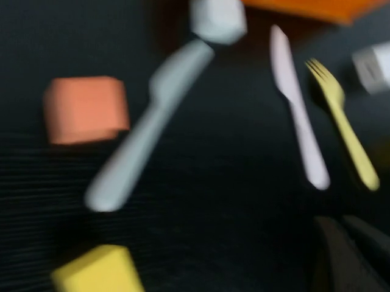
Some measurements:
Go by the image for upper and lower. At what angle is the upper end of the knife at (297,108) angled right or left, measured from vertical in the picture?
18° left.
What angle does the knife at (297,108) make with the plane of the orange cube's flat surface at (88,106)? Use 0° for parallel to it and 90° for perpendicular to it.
2°.
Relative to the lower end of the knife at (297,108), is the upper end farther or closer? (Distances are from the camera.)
Farther.
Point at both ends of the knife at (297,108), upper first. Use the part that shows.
(271,26) and (323,189)
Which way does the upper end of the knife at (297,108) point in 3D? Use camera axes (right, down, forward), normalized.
(-0.26, -0.95, 0.14)
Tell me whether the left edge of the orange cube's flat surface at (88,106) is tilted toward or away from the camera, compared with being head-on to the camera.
Toward.
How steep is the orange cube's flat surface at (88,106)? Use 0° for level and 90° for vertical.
1°.
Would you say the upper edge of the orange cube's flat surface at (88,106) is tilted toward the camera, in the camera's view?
No.
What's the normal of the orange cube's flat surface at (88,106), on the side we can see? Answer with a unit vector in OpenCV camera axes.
(0.49, -0.23, -0.84)
